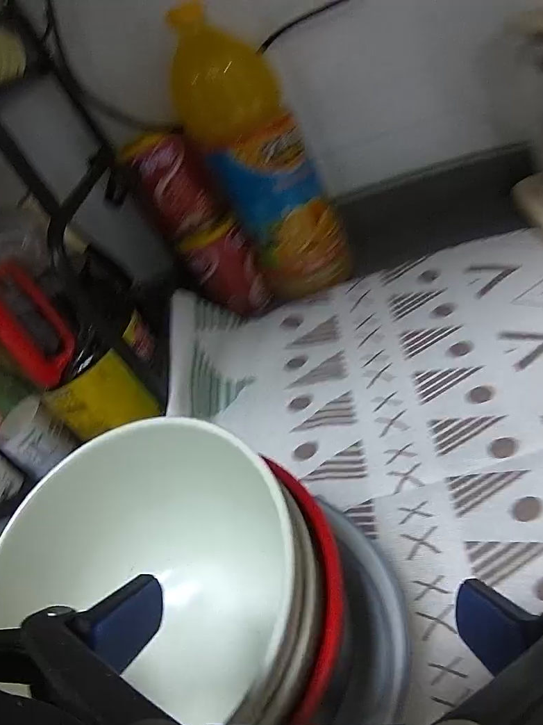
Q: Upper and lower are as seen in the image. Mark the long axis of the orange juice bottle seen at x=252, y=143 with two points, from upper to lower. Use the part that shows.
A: x=179, y=5 and x=322, y=289
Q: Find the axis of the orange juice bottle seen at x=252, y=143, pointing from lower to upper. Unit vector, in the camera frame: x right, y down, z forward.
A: x=-0.42, y=-0.74, z=-0.52
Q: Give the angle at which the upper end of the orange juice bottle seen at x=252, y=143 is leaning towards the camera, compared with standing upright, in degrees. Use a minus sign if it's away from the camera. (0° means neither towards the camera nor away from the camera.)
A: -6
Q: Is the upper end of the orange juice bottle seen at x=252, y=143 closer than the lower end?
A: yes
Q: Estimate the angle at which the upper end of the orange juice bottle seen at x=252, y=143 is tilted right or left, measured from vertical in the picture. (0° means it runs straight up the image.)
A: left by 27°
